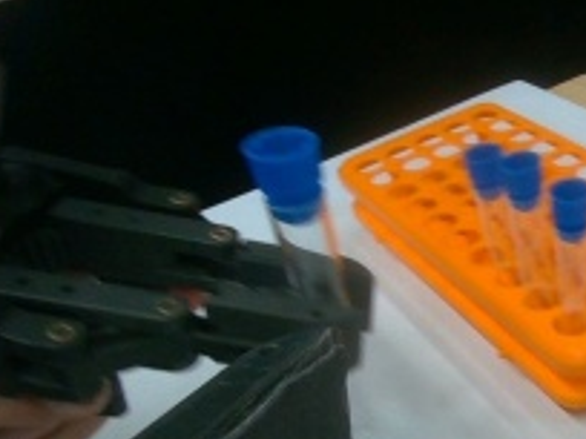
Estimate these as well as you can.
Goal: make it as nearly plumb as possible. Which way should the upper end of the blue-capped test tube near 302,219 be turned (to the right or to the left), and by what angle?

Turn it left by 8 degrees.

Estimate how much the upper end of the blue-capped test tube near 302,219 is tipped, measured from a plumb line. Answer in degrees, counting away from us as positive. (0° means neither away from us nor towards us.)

-3

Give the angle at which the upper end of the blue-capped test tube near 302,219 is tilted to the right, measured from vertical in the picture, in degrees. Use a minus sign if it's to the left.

-15

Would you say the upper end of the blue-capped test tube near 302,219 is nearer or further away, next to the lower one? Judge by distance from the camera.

Nearer.

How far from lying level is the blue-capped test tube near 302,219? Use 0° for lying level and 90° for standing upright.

82 degrees.

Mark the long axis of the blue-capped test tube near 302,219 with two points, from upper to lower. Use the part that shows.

277,126 and 324,307

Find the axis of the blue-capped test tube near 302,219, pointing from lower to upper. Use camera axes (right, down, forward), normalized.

(-0.19, -0.83, -0.52)

